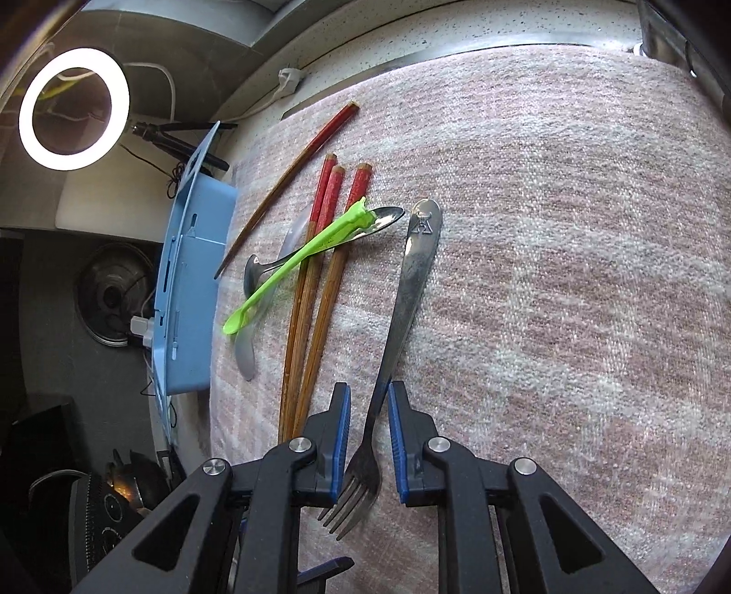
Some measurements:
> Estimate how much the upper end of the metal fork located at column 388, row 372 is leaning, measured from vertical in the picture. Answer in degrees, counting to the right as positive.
15
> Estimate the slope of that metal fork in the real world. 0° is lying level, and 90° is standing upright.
0°
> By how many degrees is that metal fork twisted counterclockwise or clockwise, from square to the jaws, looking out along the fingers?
CW by 13°
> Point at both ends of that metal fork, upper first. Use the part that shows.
column 428, row 199 and column 340, row 540
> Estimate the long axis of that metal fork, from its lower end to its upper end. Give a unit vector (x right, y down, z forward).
(0.22, -0.97, -0.05)
